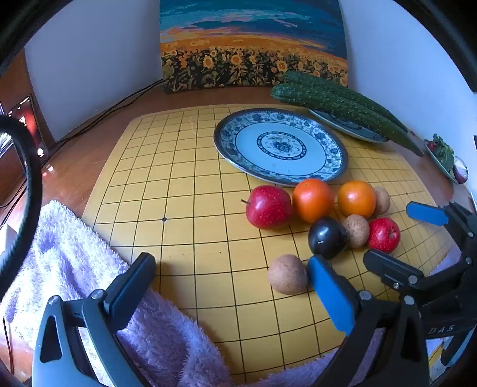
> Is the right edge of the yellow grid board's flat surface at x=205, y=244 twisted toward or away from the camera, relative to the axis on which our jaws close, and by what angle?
1 degree toward the camera
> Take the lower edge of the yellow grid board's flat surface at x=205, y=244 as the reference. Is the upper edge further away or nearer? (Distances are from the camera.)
Further away
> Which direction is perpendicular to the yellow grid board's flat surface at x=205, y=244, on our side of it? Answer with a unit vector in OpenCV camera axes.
[0.03, -0.65, -0.76]
